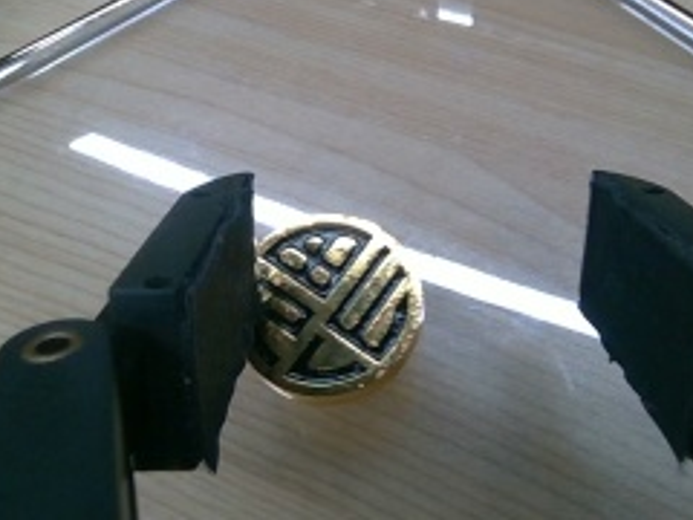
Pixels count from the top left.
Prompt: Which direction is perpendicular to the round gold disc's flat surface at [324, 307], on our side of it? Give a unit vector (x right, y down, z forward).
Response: (-0.12, -0.37, -0.92)

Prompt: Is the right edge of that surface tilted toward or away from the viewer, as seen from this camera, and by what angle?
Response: Toward by 9 deg

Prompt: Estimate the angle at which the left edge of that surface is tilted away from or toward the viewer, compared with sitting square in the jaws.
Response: Away by 6 deg

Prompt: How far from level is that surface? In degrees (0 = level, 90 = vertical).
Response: 3 deg

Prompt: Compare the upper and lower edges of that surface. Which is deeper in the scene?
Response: Upper

